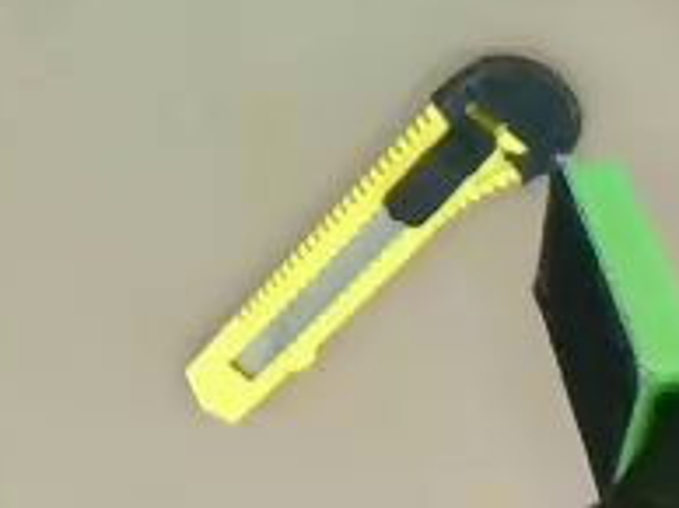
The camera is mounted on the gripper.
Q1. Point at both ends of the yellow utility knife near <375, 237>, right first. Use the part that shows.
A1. <545, 62> and <197, 404>

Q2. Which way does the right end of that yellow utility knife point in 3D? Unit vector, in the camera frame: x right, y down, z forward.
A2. [0.63, -0.63, -0.46]

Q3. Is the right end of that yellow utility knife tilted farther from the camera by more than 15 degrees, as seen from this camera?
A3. no

